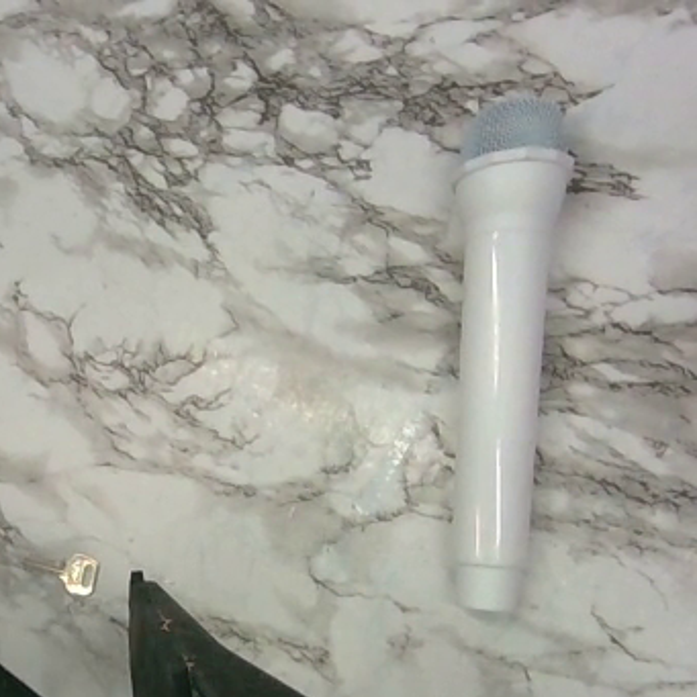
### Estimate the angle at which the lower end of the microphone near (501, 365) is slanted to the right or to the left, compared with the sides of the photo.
3° left

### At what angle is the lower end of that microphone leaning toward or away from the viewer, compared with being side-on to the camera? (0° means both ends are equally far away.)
11° toward

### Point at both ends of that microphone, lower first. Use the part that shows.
(489, 611) and (513, 98)

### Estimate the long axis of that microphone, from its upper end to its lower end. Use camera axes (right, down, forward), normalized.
x=-0.02, y=0.98, z=-0.19

